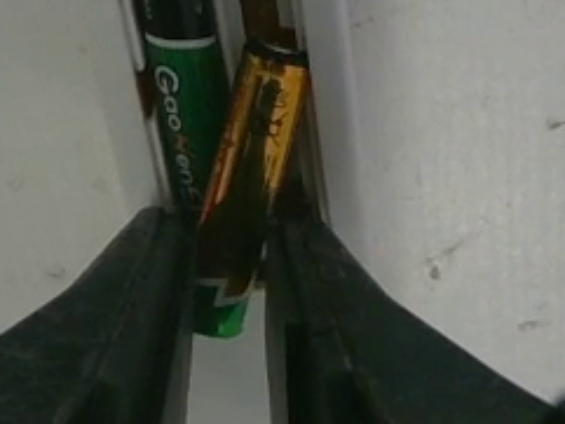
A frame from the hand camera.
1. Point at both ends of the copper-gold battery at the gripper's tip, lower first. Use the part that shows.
column 208, row 334 and column 279, row 48
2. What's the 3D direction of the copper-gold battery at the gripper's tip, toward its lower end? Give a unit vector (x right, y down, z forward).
(-0.24, 0.92, 0.31)
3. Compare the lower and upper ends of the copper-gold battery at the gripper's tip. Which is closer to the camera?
upper
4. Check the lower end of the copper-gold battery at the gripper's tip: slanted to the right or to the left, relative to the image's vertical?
left
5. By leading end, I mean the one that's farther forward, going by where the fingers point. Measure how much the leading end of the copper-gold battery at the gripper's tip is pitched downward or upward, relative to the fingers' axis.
53° up
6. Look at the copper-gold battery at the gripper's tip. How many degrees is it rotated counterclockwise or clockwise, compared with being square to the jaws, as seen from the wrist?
16° CW
